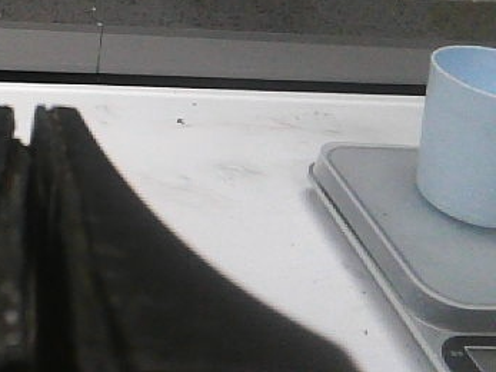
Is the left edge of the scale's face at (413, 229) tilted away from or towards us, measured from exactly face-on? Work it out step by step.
Normal (right, down, forward): (0.17, -0.82, -0.54)
Result: towards us
